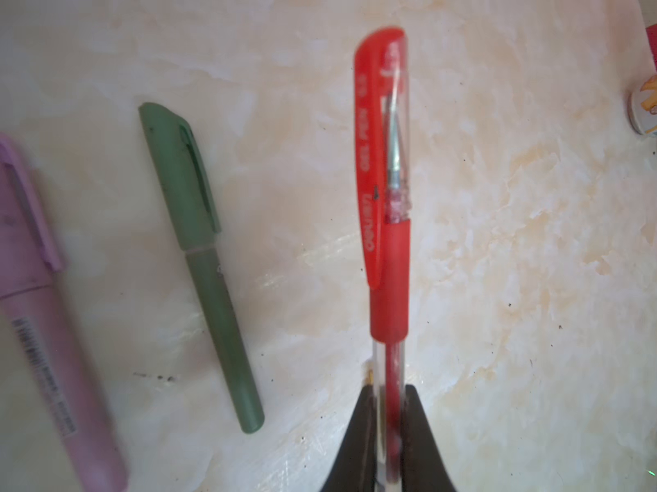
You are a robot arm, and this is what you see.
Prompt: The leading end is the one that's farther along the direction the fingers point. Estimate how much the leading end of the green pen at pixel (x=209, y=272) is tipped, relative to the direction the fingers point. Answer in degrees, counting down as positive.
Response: -66

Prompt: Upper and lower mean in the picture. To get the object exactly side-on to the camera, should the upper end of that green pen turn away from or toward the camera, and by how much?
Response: 0°

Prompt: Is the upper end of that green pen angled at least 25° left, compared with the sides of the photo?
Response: no

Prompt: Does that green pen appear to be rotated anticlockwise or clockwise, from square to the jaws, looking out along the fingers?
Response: anticlockwise

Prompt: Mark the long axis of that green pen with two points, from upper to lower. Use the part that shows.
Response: (x=164, y=102) and (x=251, y=433)

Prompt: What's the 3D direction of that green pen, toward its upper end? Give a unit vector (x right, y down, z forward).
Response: [-0.25, -0.97, -0.02]

